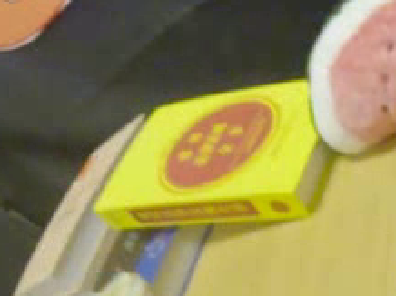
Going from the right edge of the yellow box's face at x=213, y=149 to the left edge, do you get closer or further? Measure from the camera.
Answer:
Further.
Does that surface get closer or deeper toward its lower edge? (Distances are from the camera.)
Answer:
Closer.
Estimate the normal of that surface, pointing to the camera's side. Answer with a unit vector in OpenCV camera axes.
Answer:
[-0.55, -0.63, -0.55]
